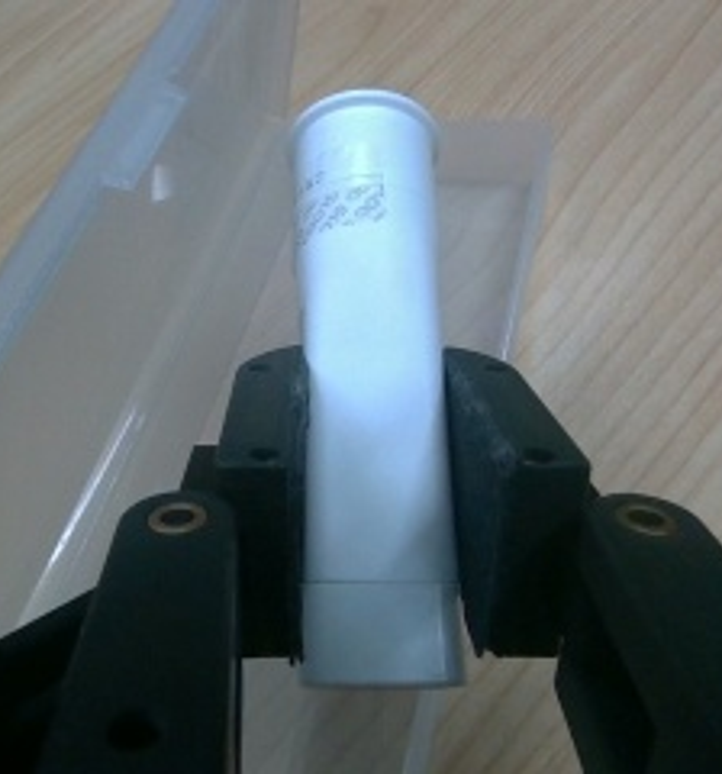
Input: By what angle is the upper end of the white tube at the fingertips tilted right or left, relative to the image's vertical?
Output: 3° left
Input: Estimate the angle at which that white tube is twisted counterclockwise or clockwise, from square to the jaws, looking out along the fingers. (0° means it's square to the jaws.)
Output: 1° counterclockwise
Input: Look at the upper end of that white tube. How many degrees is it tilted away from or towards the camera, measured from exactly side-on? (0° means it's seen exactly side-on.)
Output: 24° away
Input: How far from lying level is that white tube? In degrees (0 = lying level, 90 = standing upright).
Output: 12°
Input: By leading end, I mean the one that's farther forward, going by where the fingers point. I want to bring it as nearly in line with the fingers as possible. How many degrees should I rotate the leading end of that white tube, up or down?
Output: Turn it 52° down
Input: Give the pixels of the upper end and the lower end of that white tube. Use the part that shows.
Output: (362, 91) and (393, 686)
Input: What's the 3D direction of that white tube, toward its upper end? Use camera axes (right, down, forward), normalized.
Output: x=-0.04, y=-0.94, z=0.35
